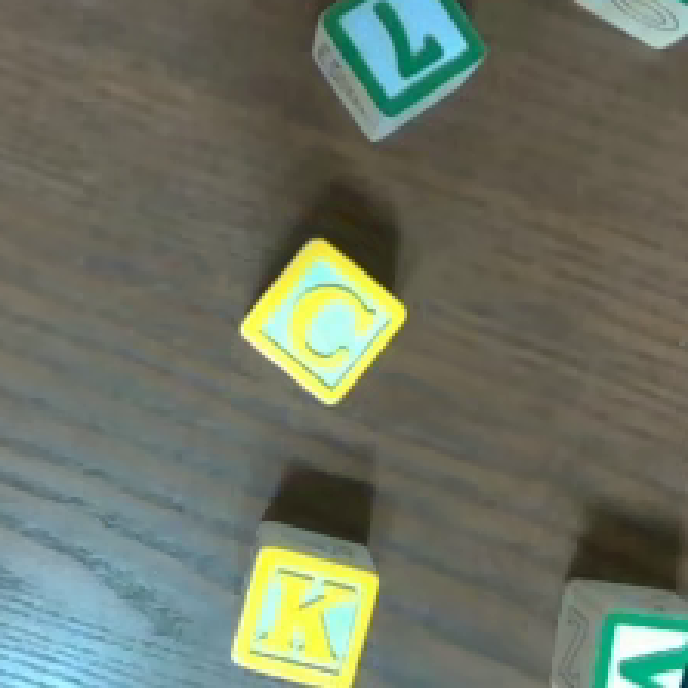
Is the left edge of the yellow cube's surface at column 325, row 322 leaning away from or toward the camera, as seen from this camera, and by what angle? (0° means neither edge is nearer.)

toward the camera by 3°

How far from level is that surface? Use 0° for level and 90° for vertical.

3°

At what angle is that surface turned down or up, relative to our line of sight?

down by 2°

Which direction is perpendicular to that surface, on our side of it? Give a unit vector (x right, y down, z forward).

x=0.07, y=0.06, z=-1.00

